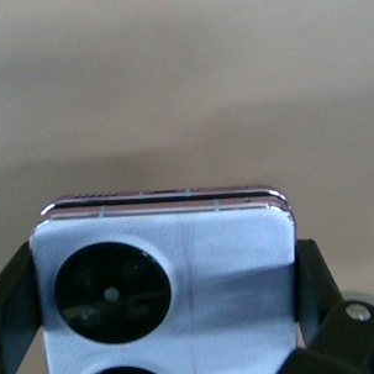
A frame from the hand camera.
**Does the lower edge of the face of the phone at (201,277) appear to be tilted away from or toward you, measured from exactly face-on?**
away

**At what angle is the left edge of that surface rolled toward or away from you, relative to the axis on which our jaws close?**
toward by 4°

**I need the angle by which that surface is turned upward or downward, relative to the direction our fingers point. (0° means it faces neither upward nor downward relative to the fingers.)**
down by 1°

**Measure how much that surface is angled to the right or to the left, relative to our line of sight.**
right by 6°

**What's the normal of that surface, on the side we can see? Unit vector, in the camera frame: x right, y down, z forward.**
x=0.06, y=0.34, z=-0.94

